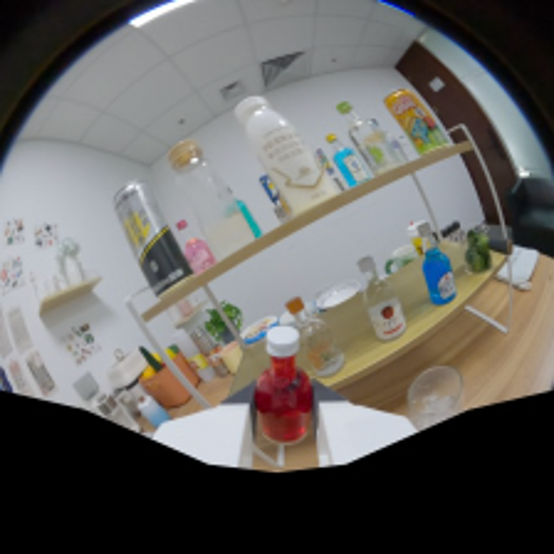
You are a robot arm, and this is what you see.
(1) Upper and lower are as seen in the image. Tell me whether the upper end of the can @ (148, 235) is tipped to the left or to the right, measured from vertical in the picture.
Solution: Left.
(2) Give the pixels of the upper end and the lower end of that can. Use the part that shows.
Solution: (127, 184) and (175, 284)
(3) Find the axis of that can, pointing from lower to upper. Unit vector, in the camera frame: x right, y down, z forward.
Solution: [-0.50, -0.85, -0.15]
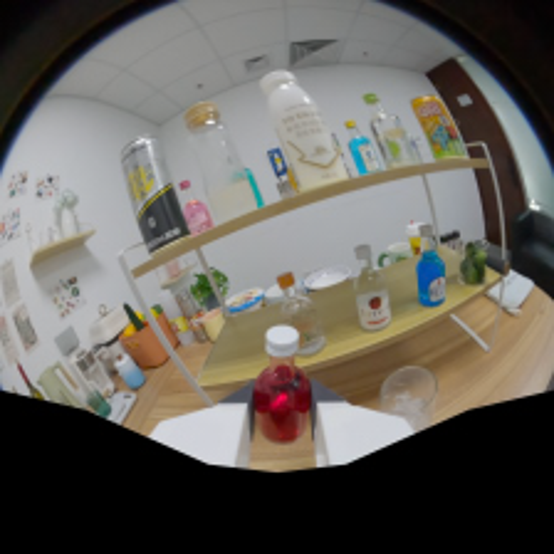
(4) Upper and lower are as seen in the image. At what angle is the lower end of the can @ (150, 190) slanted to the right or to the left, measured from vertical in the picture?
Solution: Right by 17°.
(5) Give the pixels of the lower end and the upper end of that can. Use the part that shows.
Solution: (169, 243) and (137, 138)
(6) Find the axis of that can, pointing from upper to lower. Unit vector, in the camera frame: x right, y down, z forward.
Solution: [0.35, 0.90, 0.27]
